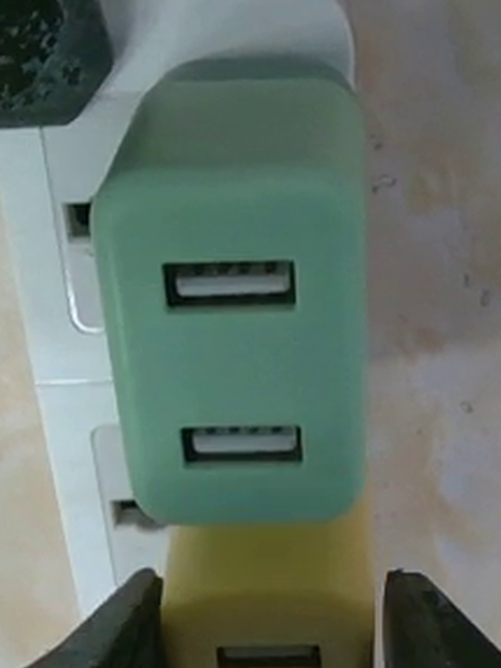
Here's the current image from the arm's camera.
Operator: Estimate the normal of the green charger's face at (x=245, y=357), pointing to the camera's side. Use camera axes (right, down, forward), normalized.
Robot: x=-0.03, y=0.43, z=-0.90
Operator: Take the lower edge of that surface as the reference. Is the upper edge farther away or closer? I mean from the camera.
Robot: Closer.
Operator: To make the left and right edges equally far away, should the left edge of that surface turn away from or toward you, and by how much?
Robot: Turn it 2° toward me.
